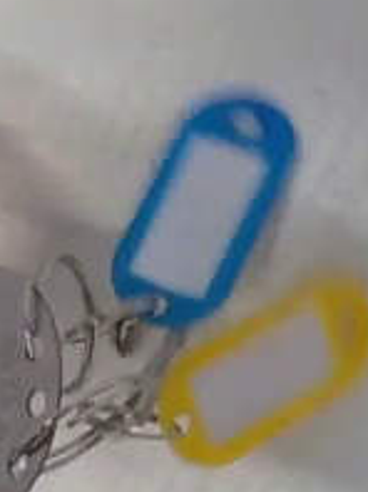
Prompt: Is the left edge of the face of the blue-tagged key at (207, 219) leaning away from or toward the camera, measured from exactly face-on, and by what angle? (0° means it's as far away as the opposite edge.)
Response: away by 12°

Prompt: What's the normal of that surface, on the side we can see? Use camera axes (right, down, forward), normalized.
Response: [-0.23, 0.04, -0.97]

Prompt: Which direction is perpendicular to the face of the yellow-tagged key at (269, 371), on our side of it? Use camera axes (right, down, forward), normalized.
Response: [-0.22, 0.05, -0.98]

